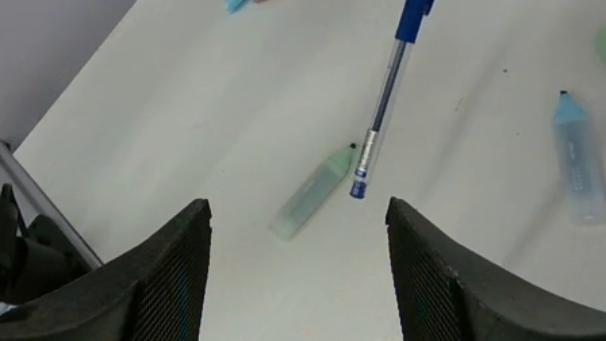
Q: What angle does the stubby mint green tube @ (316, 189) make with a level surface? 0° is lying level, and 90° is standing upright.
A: 1 degree
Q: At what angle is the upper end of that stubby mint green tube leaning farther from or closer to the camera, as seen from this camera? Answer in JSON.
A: {"direction": "closer", "degrees": 1}
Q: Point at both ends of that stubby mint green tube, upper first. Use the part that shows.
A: (355, 144) and (276, 234)
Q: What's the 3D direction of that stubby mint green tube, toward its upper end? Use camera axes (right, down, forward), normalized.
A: (0.66, -0.75, -0.01)
